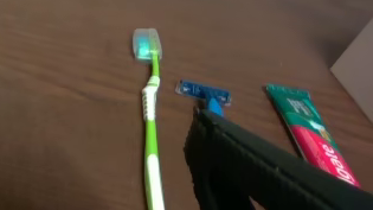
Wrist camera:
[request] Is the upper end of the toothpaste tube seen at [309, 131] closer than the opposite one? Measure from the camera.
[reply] No
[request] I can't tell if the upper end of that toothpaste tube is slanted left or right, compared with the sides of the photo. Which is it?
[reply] Left
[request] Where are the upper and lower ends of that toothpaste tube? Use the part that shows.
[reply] [280, 81] and [345, 189]
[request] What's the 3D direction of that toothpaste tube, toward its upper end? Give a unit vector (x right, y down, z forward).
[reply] (-0.09, -0.62, 0.78)
